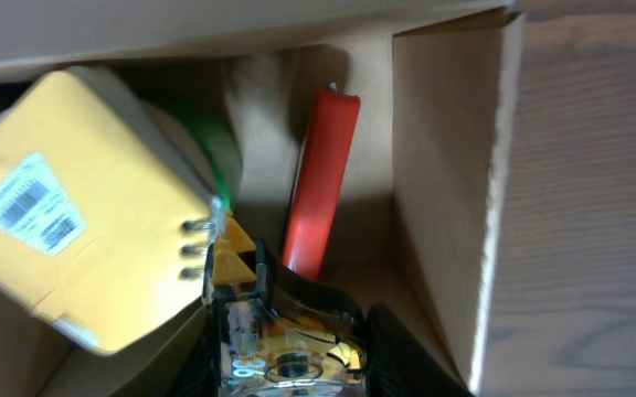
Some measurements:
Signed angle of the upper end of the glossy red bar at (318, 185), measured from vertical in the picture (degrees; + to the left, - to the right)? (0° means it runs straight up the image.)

-13

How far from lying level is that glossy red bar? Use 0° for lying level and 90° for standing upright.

6°

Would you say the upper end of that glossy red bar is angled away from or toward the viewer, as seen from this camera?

Toward the viewer

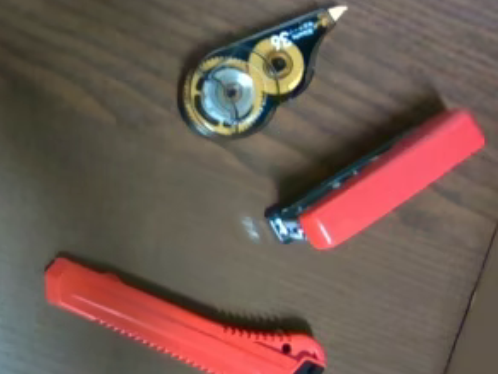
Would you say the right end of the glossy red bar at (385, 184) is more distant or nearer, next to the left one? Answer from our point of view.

More distant

